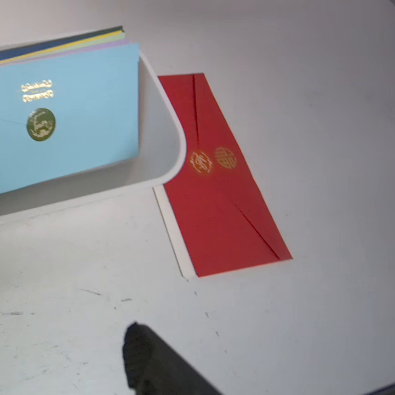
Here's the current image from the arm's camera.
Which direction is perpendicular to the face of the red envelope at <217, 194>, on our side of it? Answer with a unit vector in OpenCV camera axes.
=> (0.60, -0.32, -0.74)
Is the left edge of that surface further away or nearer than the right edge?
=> Nearer
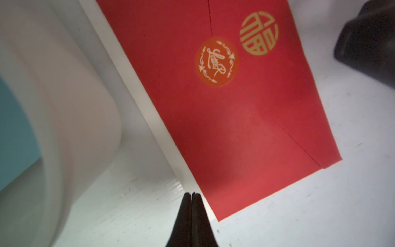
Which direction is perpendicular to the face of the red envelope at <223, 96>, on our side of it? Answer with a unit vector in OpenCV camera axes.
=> (0.03, 0.20, -0.98)
